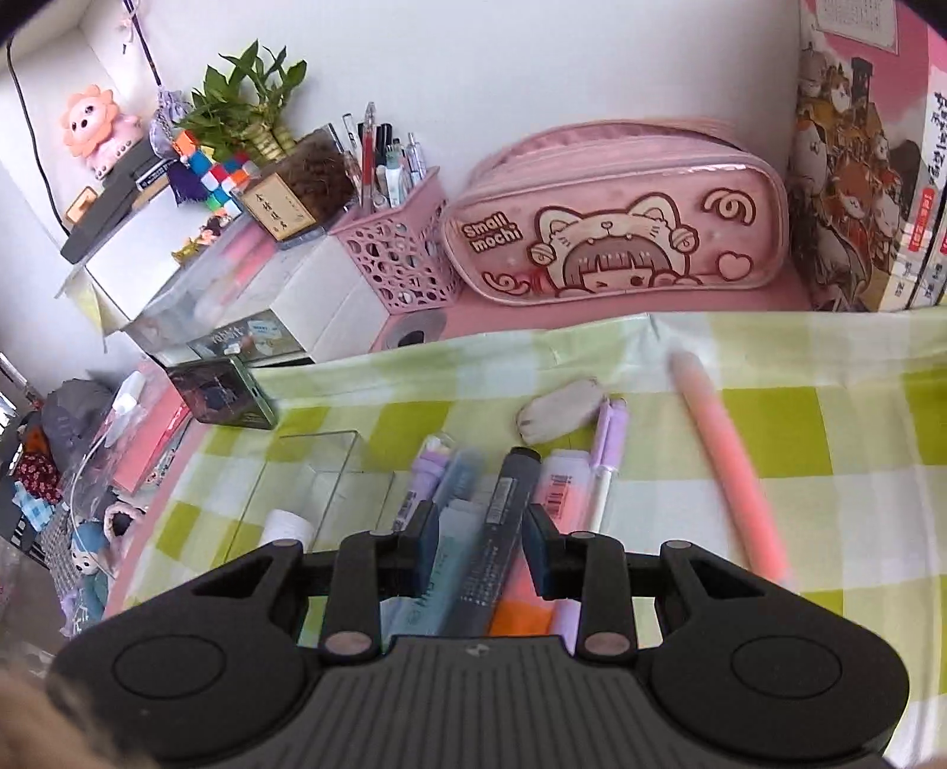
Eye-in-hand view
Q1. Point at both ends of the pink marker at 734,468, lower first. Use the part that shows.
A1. 777,590 and 678,349

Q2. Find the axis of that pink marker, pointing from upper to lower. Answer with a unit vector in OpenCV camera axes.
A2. [0.04, 0.71, -0.71]

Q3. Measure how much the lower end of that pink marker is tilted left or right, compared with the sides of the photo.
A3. right by 22°

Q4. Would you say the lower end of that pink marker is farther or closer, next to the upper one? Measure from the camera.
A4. closer

